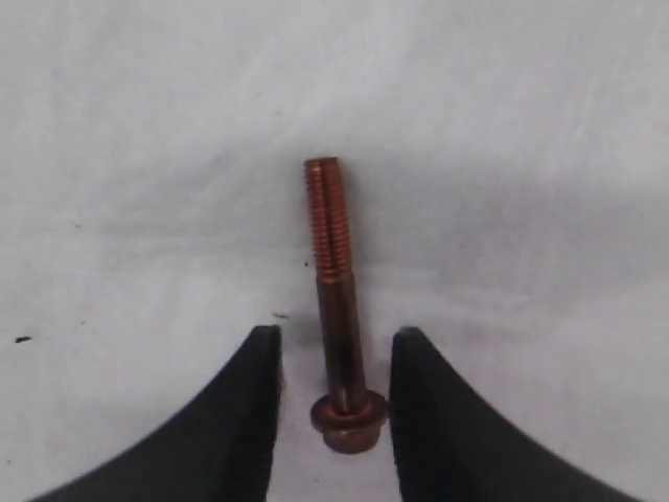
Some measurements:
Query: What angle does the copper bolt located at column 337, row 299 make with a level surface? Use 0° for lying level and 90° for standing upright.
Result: 4 deg
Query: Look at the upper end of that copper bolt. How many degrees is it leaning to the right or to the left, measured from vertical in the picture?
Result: 7 deg left
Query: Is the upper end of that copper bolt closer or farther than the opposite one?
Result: closer
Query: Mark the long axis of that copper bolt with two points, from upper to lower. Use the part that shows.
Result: column 320, row 158 and column 355, row 453
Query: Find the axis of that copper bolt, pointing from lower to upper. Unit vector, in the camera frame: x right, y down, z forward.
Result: (-0.11, -0.97, -0.23)
